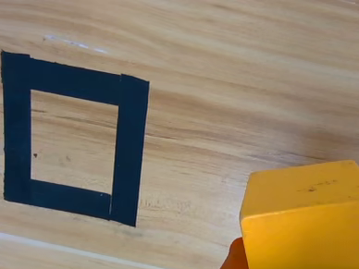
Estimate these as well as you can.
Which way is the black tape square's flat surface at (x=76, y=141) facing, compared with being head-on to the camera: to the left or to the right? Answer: Left
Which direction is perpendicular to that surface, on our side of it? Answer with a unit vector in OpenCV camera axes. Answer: (-0.36, 0.02, -0.93)
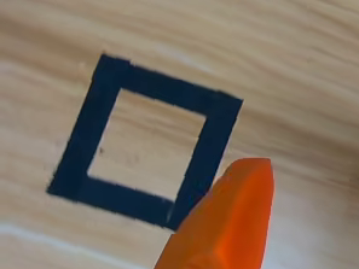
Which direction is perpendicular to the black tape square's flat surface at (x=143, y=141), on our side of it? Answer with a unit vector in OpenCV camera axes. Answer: (-0.30, -0.10, -0.95)
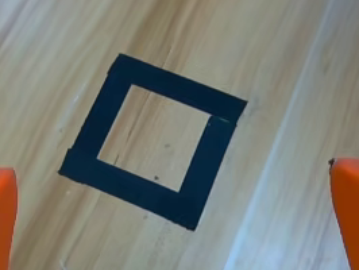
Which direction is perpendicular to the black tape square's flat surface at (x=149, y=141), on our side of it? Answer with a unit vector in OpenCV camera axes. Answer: (-0.01, -0.35, -0.94)
